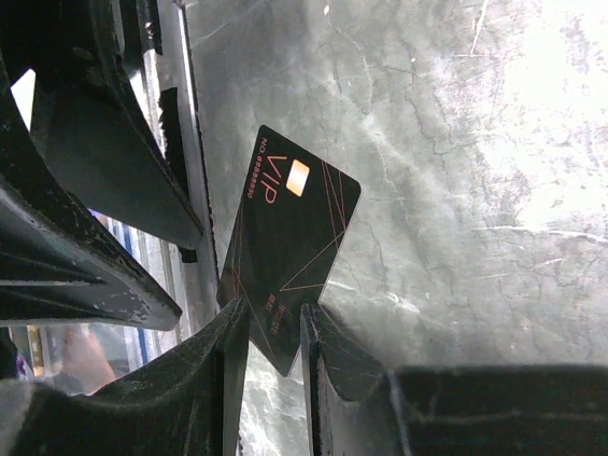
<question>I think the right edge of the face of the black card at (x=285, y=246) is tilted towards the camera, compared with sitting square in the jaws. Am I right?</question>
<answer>Yes.</answer>
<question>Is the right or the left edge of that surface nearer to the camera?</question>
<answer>Right.</answer>
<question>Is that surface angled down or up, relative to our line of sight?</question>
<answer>Down.</answer>
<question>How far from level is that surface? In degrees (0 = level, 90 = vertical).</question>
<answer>0 degrees.</answer>
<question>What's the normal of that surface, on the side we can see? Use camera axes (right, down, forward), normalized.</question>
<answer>[-0.71, 0.08, -0.69]</answer>
